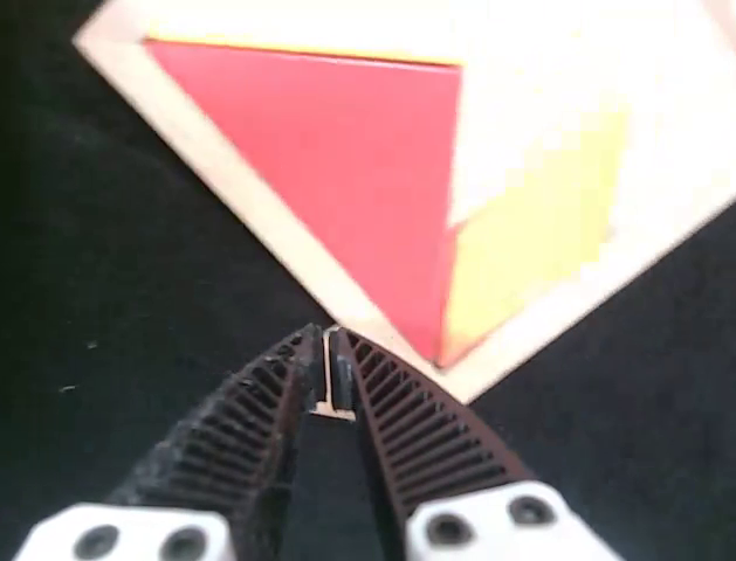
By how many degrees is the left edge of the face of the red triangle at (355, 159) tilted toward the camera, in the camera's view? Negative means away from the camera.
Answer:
-2
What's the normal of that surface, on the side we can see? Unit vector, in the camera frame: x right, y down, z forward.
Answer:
x=-0.01, y=0.27, z=-0.96
